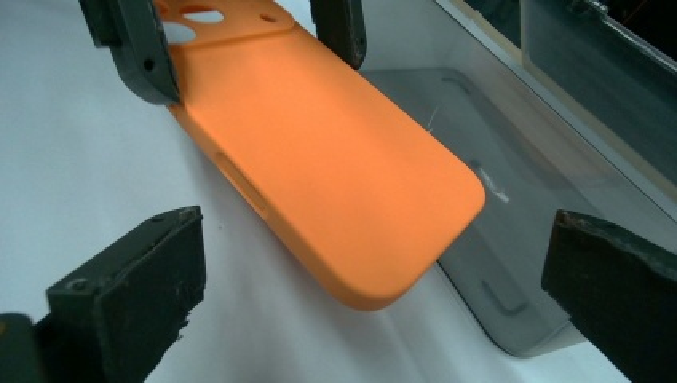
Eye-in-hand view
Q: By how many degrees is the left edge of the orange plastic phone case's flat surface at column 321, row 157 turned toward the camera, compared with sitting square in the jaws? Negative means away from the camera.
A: 17
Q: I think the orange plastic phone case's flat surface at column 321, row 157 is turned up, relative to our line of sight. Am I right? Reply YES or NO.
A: YES
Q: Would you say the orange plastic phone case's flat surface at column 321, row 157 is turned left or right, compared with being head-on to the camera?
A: right
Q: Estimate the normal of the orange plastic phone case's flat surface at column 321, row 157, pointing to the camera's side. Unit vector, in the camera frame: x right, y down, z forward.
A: x=0.31, y=-0.59, z=-0.75
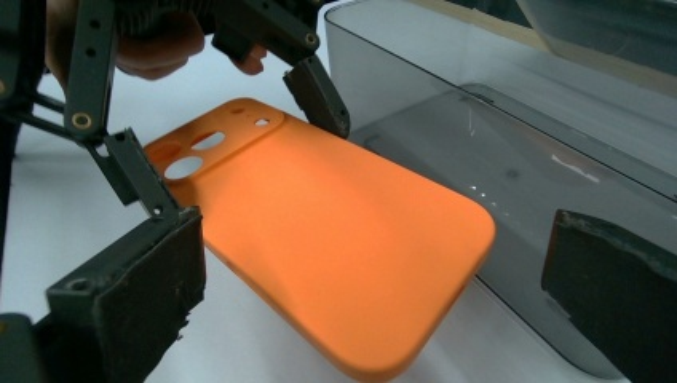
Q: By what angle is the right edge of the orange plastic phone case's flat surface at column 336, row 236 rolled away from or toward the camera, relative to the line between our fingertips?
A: toward by 4°
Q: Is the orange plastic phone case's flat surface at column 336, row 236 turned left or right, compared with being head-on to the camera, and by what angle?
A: left by 5°
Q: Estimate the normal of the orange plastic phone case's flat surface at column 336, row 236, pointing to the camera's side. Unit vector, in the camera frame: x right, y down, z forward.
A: x=-0.06, y=-0.71, z=-0.70
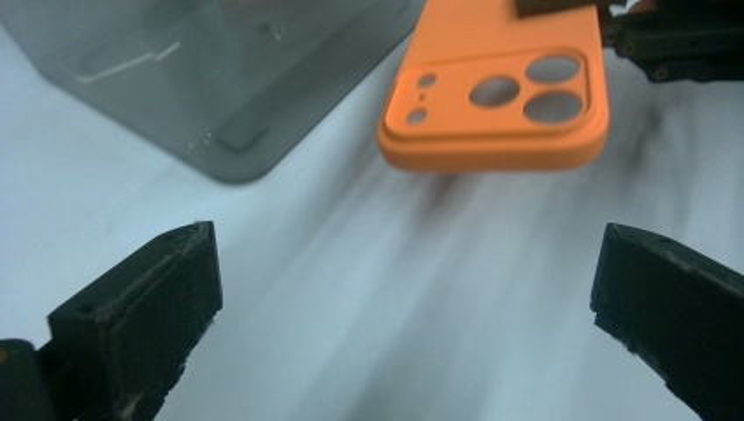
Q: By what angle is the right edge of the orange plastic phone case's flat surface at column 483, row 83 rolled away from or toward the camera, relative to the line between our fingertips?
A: toward by 14°
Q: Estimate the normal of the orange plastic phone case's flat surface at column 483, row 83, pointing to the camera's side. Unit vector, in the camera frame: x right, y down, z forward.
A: x=-0.24, y=-0.58, z=-0.78
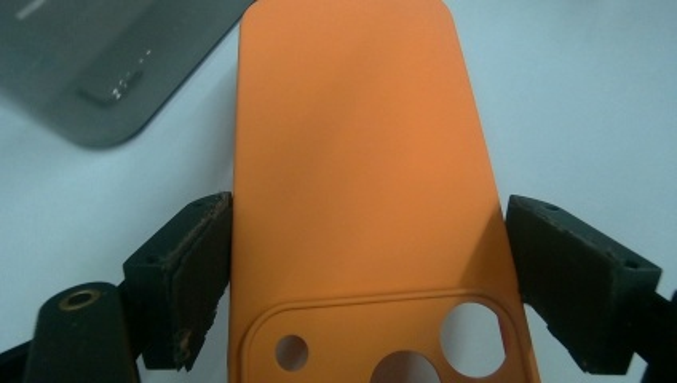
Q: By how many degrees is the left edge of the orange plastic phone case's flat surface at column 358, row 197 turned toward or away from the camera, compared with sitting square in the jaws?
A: toward by 1°
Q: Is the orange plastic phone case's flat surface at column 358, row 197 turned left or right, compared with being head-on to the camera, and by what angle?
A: right by 4°
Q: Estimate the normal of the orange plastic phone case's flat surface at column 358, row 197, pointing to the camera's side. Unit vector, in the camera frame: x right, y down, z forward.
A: x=0.01, y=-0.35, z=-0.94
